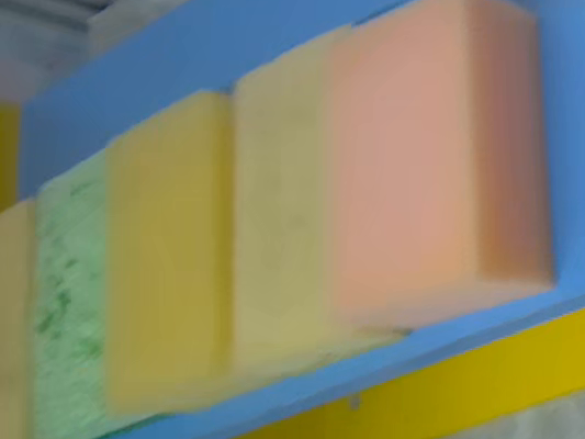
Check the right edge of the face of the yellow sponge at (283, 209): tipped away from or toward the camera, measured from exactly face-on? Toward
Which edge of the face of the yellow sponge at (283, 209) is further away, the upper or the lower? Upper
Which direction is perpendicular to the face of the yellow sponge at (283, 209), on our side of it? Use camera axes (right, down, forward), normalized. (-0.87, -0.16, -0.46)
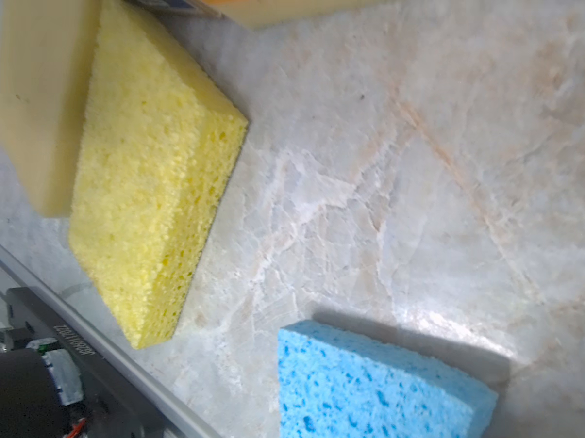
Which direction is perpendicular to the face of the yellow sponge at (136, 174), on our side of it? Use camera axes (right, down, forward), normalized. (-0.76, 0.00, -0.65)
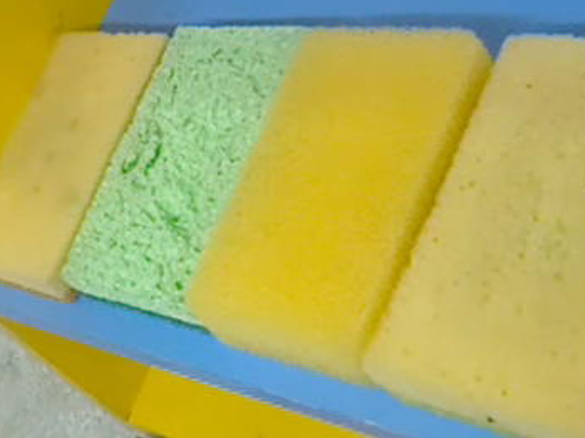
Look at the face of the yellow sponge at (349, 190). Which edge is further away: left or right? Left
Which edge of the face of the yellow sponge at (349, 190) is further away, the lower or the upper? Upper
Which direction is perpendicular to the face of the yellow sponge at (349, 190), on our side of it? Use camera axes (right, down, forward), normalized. (-0.46, -0.47, -0.75)
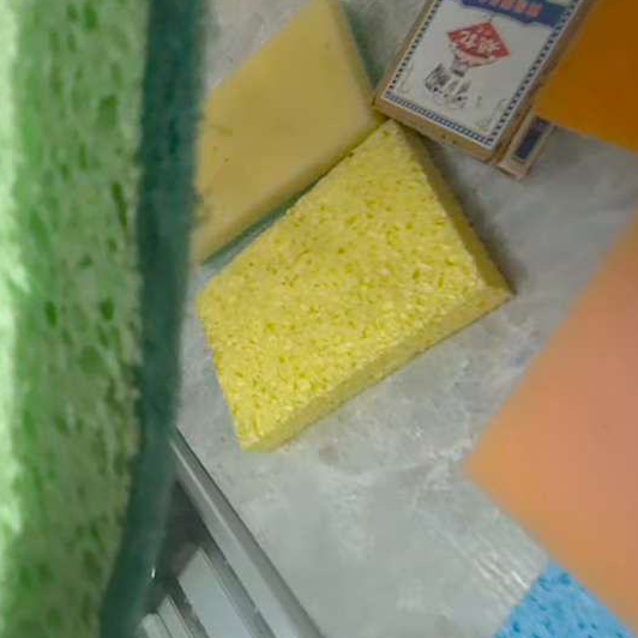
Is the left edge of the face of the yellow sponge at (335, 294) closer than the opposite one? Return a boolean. False
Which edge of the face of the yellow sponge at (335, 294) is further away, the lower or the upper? Upper
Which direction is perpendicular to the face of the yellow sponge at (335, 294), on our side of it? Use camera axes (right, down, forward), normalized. (-0.63, -0.15, -0.76)
